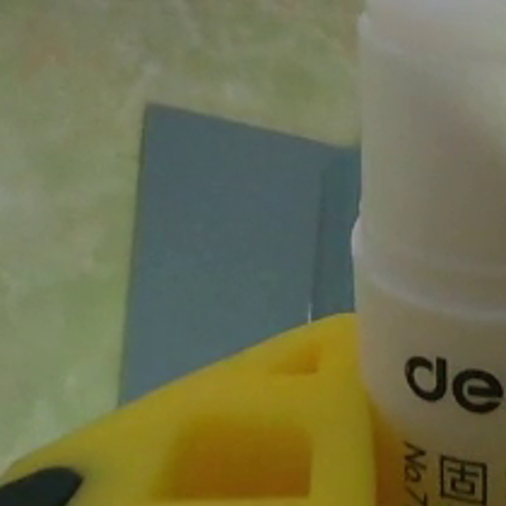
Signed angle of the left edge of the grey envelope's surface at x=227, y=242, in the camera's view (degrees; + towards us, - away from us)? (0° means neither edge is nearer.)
35
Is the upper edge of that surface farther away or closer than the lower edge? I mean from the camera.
farther away
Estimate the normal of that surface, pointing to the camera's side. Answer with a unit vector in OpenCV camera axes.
(0.58, -0.13, -0.80)
